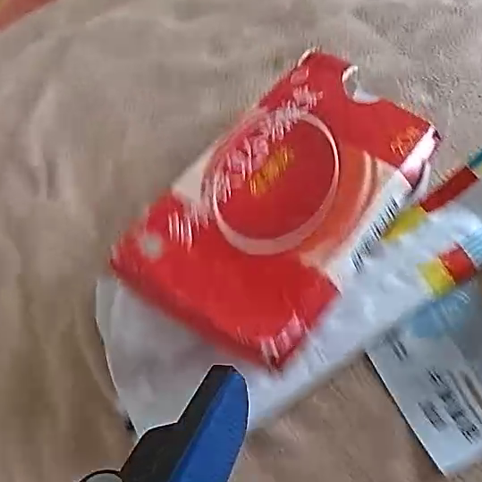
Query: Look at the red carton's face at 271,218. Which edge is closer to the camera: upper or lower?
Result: Lower
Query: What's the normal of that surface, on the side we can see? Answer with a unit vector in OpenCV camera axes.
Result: x=-0.10, y=-0.55, z=-0.83
